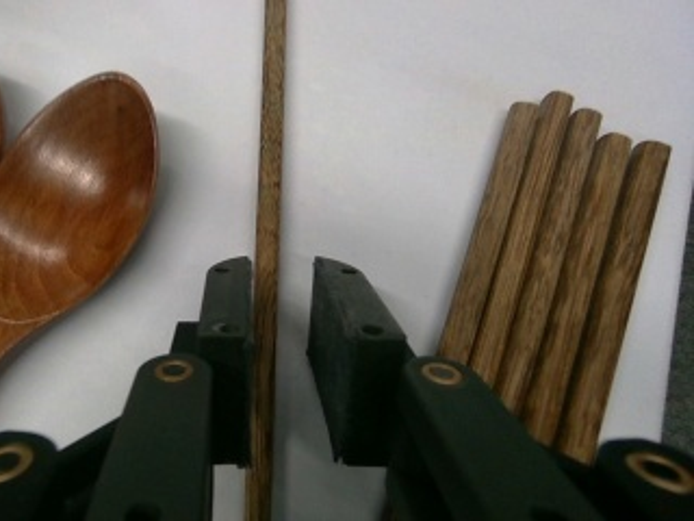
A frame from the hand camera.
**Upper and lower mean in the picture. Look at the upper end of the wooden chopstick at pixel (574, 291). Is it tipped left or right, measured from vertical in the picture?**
Right.

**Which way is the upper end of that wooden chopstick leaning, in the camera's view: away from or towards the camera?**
Away.

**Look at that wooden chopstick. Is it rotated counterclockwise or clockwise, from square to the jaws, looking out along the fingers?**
Clockwise.

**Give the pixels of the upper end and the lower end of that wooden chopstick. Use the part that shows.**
(616, 135) and (533, 439)

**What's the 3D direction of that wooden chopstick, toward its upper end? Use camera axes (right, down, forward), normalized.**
x=0.35, y=-0.88, z=0.32

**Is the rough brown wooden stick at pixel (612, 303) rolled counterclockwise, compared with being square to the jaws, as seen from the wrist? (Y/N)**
N

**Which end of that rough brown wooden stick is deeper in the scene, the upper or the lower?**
Upper.

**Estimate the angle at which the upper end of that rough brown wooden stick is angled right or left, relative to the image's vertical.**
Right by 15 degrees.

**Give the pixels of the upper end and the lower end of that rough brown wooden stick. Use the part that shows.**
(655, 142) and (572, 456)

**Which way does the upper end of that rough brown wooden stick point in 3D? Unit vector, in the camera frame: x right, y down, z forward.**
x=0.37, y=-0.87, z=0.34

